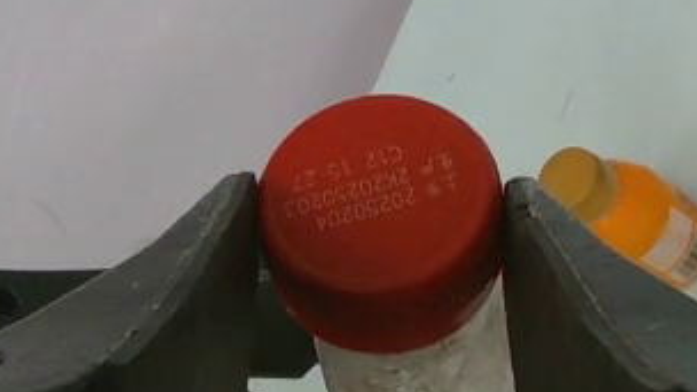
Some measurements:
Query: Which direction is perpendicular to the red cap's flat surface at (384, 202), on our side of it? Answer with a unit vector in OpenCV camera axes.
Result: [-0.11, -0.44, -0.89]
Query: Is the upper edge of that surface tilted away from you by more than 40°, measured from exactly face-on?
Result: no
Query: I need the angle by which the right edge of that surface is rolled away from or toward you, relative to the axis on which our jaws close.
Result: 4° toward me
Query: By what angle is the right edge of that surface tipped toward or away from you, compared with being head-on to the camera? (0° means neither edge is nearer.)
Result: 5° toward me
